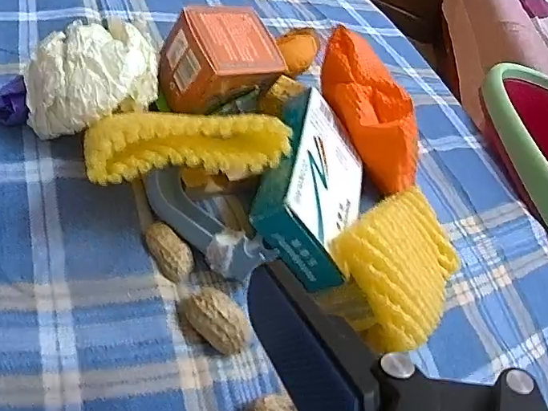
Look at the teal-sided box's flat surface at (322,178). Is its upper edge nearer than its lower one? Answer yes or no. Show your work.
Normal (right, down, forward): [0.77, -0.35, -0.53]
Result: No
